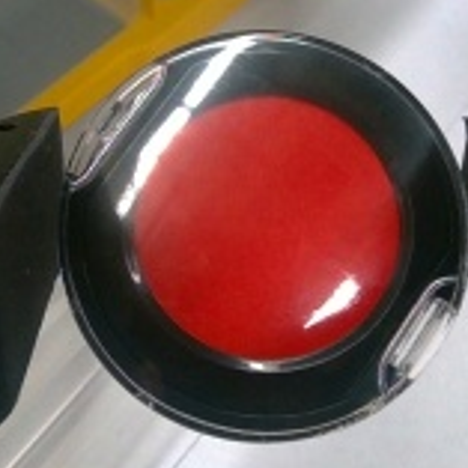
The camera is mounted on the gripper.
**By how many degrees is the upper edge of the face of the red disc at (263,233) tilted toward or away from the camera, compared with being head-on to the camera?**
Away from the camera by 6 degrees.

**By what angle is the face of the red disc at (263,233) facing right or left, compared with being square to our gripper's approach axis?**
Right by 2 degrees.

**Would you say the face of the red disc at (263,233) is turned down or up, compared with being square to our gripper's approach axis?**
Up.

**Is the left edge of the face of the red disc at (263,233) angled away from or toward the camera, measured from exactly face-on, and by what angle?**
Toward the camera by 5 degrees.

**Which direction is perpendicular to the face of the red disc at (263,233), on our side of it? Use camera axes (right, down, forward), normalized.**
x=0.04, y=-0.10, z=-0.99

